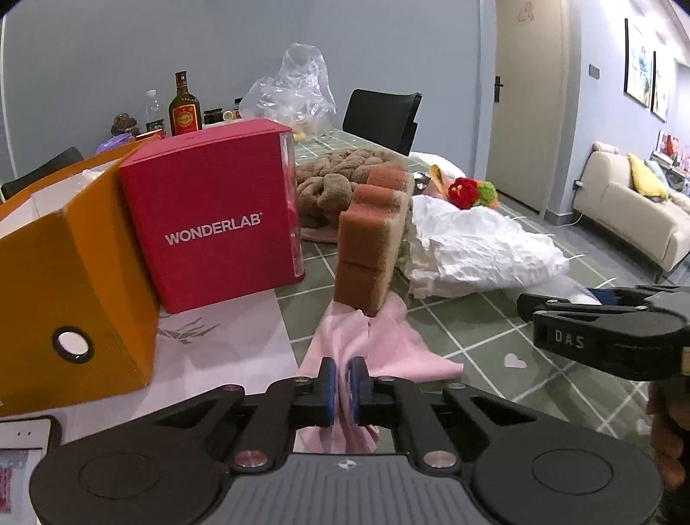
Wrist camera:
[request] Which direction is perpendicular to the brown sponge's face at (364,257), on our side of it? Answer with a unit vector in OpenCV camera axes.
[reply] x=-0.35, y=0.41, z=-0.85
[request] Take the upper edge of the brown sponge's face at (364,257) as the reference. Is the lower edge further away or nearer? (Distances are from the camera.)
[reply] further away
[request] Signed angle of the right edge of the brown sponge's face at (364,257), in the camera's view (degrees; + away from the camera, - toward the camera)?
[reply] -19
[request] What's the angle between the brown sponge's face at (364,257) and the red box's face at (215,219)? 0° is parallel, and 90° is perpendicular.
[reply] 44 degrees
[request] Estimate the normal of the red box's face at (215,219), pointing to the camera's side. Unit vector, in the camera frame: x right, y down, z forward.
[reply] x=0.39, y=0.48, z=-0.78
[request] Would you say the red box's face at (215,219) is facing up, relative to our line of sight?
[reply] no
